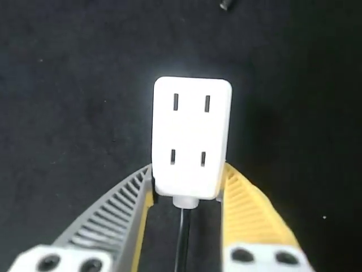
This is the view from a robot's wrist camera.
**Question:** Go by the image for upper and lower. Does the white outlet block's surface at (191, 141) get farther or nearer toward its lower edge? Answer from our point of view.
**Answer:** Farther

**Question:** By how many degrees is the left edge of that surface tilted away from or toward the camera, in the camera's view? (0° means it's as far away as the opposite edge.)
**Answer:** 4° away

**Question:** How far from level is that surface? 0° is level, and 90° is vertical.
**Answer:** 9°

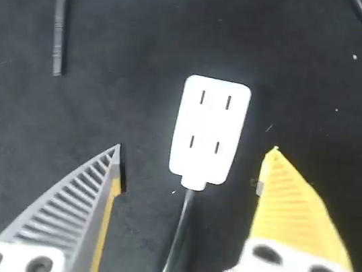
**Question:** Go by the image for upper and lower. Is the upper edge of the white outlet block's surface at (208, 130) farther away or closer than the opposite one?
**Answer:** Closer

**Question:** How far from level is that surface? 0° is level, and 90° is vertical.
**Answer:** 3°

